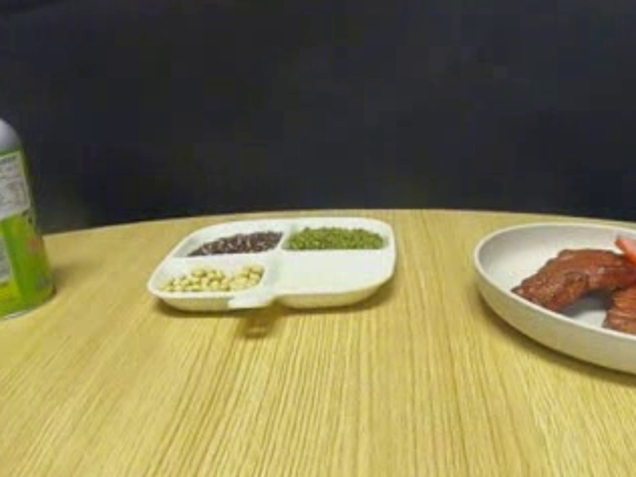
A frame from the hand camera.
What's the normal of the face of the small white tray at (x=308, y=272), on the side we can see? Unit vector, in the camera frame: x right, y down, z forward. (-0.10, -0.95, -0.31)
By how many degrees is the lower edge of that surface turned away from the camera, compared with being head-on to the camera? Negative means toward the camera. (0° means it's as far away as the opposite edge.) -68
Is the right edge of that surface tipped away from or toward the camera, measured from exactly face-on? toward
